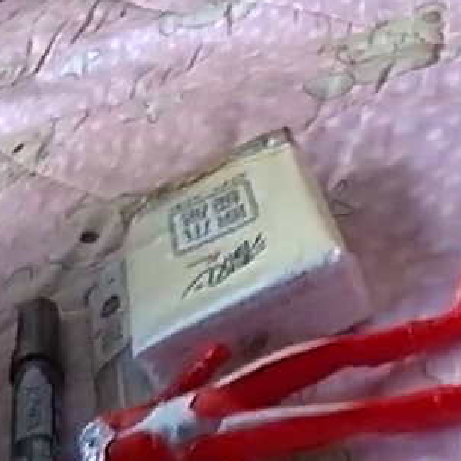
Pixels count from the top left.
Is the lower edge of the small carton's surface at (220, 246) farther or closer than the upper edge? closer
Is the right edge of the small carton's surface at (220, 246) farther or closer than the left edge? closer
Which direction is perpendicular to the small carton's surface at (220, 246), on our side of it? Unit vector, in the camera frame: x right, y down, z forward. (-0.43, -0.75, -0.51)
